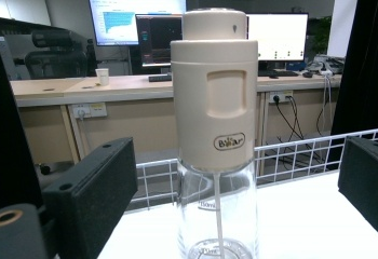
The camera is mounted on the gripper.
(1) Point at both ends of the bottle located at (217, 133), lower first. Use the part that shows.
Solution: (219, 258) and (215, 9)
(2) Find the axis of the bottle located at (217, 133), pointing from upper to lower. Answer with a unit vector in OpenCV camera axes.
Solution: (0.05, 0.96, 0.29)
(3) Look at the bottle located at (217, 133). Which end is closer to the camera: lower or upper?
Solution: Upper.
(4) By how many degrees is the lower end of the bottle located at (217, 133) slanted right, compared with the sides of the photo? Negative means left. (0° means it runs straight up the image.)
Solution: 1
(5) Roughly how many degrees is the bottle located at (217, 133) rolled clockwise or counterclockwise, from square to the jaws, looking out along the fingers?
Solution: 1 degree counterclockwise.
